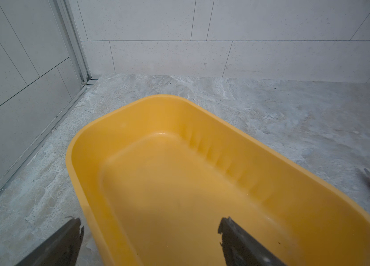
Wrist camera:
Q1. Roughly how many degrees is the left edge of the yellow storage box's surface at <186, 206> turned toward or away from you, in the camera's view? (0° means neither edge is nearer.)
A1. 8 deg toward

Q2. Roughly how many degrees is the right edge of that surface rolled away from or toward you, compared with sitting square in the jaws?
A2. 3 deg toward

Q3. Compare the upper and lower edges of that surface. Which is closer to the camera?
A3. Lower

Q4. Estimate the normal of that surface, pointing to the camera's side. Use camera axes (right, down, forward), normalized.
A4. x=0.10, y=-0.71, z=-0.70

